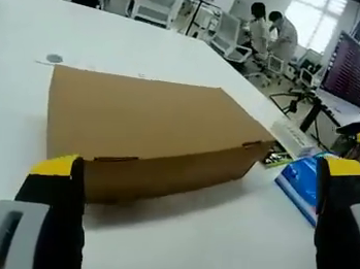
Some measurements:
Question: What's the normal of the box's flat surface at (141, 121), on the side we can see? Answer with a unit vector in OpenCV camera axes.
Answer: (0.34, -0.73, -0.60)

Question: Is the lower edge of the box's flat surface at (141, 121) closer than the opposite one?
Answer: Yep.

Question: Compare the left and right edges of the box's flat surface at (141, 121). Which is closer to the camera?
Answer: Left.

